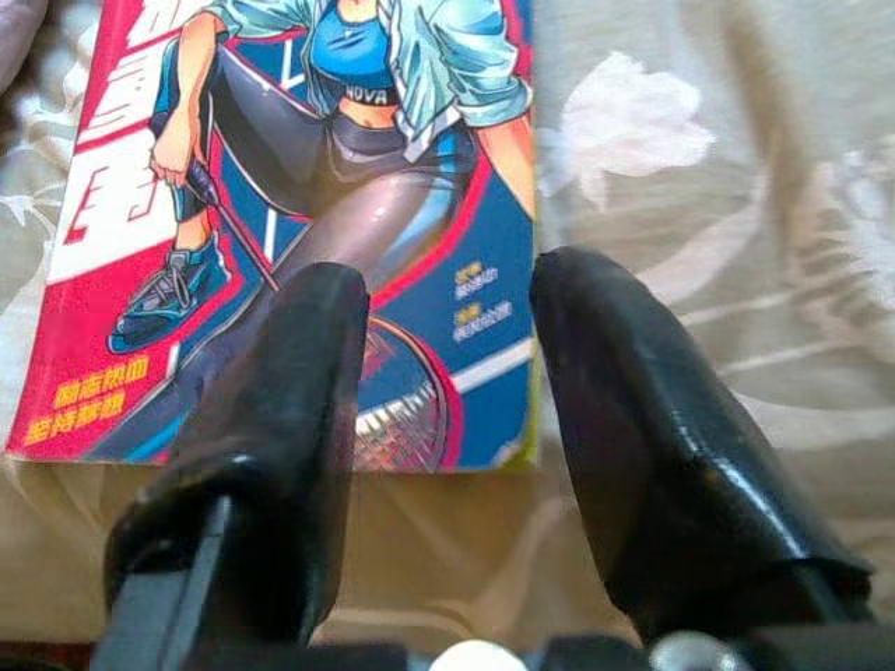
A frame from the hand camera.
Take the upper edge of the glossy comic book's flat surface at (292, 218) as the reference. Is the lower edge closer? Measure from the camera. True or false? true
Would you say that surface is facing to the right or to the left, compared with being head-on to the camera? left
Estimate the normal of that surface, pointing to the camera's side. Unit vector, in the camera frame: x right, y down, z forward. [-0.20, -0.24, -0.95]
